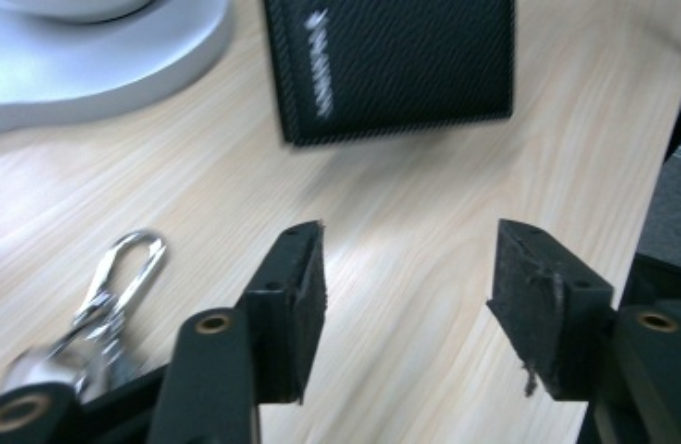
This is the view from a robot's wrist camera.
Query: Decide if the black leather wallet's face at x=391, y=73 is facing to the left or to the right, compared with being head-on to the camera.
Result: Right
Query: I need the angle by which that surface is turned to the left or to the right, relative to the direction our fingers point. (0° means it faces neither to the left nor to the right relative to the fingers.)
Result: 17 degrees right
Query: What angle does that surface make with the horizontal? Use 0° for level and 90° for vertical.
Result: 50 degrees
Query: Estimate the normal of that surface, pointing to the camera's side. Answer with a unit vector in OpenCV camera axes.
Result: x=0.21, y=0.27, z=-0.94
